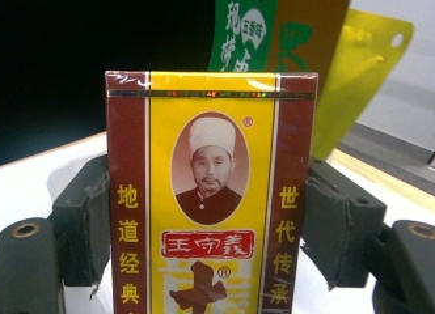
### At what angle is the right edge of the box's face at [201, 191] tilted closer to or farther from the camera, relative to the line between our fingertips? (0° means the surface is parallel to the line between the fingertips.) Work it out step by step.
Normal (right, down, forward): x=0.14, y=0.19, z=-0.97
Line between the fingertips: x=0.99, y=0.01, z=0.14
Result: 0°

